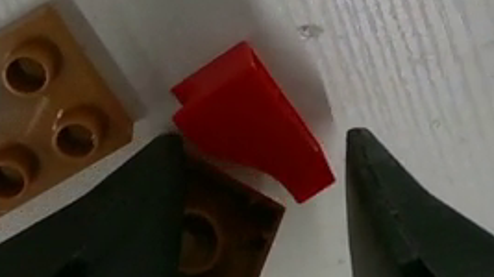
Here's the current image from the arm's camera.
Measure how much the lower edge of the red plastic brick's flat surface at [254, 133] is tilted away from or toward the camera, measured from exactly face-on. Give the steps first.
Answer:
Normal (right, down, forward): x=0.06, y=0.51, z=-0.86
Result: away by 30°
